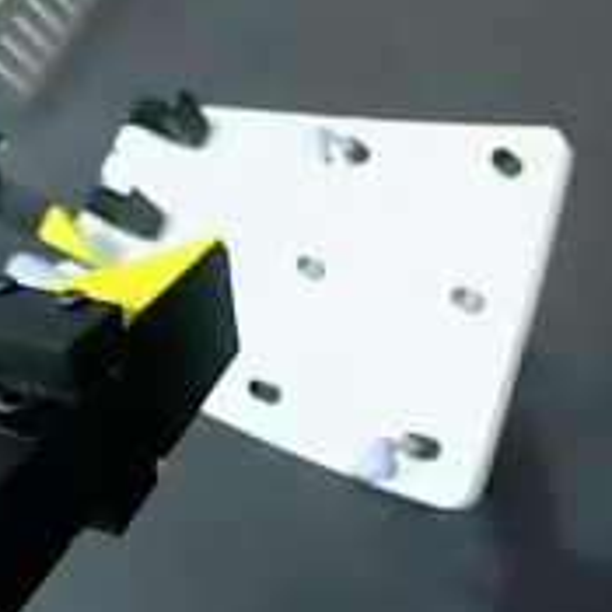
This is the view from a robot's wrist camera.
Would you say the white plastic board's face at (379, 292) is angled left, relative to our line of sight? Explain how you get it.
Normal (right, down, forward): (-0.59, -0.32, -0.74)
Result: yes
